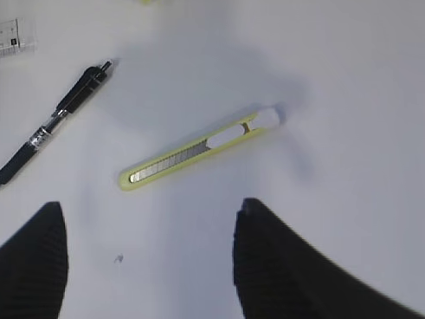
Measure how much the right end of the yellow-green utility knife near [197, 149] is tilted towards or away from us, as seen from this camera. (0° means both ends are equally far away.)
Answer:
12 degrees towards
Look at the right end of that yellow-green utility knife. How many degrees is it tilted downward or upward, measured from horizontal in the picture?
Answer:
24 degrees up
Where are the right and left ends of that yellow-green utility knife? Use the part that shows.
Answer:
[278, 113] and [119, 184]
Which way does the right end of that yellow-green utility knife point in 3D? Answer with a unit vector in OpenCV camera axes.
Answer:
x=0.90, y=-0.40, z=-0.19
